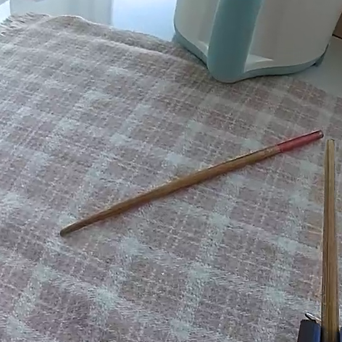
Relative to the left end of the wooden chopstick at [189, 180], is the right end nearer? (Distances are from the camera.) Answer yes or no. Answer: no
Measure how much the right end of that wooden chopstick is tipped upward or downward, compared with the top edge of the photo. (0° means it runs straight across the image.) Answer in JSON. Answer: {"direction": "up", "degrees": 21}
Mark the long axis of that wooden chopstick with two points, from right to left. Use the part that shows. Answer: [323, 135] and [59, 234]
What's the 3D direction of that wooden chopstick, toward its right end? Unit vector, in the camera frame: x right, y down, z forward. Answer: [0.91, -0.31, 0.28]
